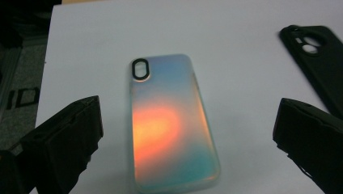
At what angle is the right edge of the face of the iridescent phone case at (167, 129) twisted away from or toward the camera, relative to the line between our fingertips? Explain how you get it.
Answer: Normal (right, down, forward): (0.06, -0.53, -0.84)
Line between the fingertips: (1.00, 0.00, 0.00)
Result: 4 degrees away from the camera
